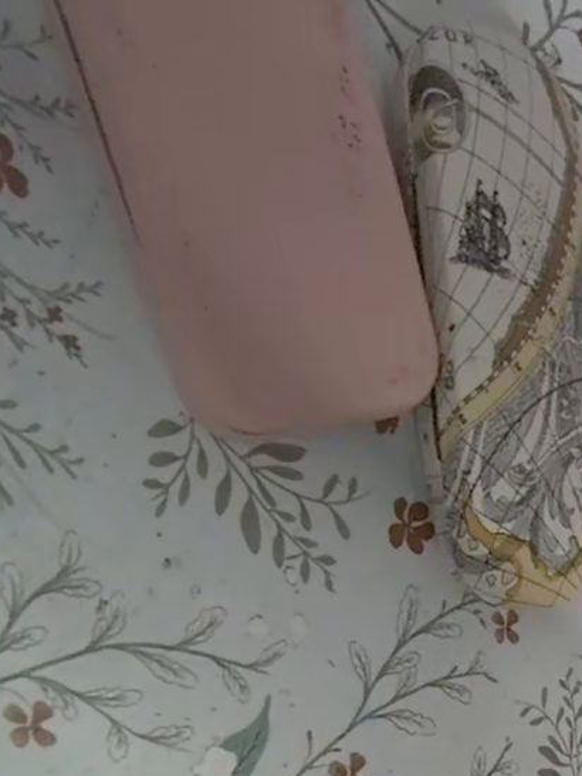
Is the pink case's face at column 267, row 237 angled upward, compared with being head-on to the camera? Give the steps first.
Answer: Normal (right, down, forward): x=0.31, y=-0.21, z=-0.93
Result: Yes
